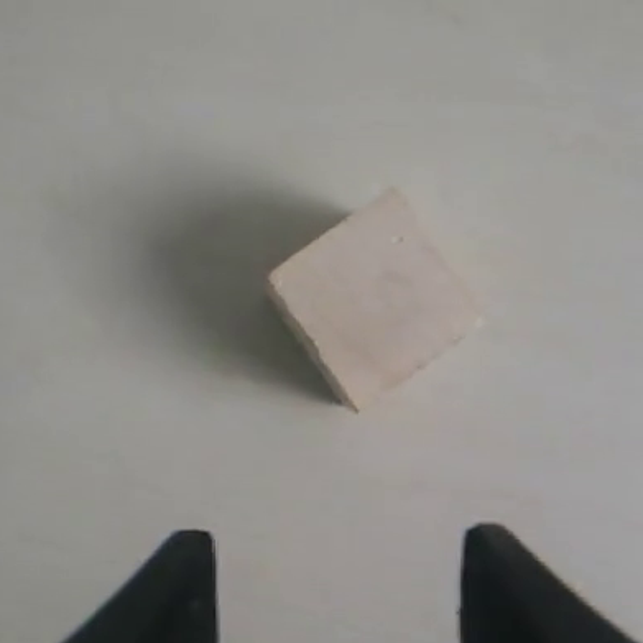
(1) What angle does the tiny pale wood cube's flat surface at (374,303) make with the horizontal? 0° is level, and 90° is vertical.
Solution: 1 deg
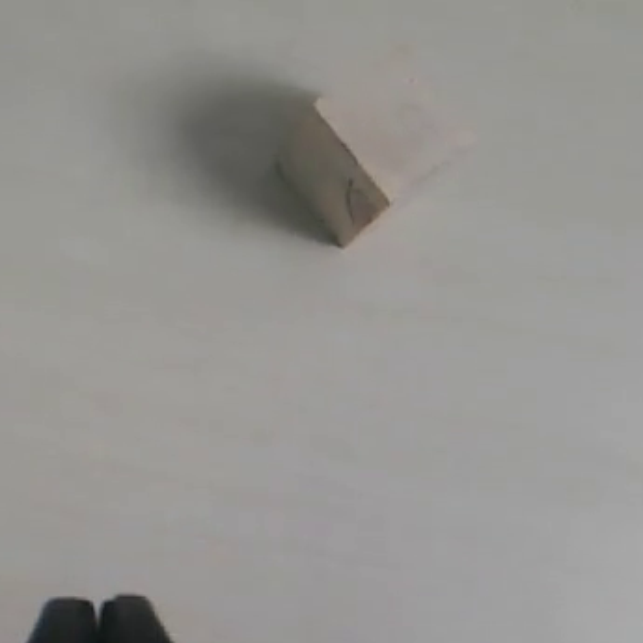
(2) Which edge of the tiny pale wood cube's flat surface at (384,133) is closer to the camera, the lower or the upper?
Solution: The lower edge
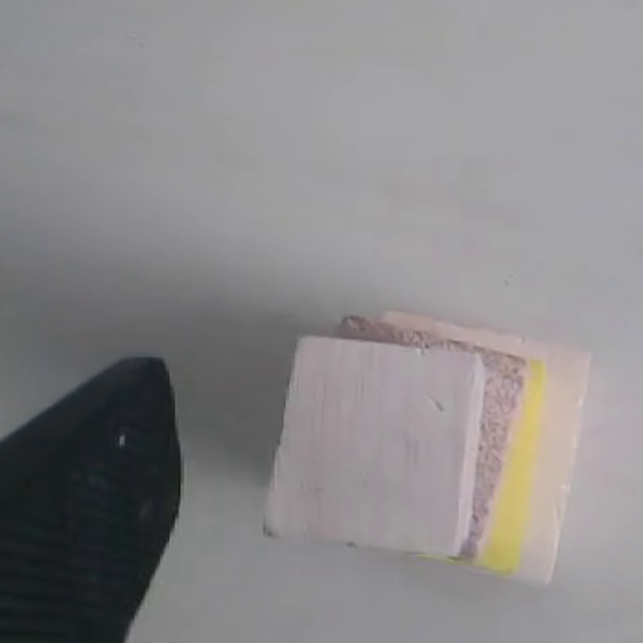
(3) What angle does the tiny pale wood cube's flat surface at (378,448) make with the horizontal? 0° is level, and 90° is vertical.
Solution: 2 deg
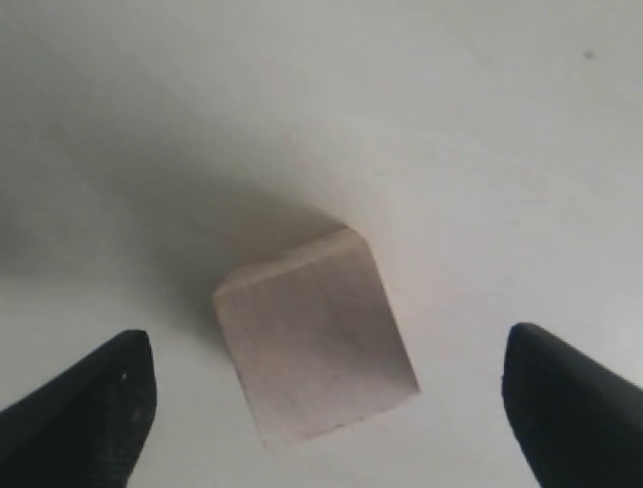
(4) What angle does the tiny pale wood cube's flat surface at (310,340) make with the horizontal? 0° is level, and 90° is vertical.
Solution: 2 deg
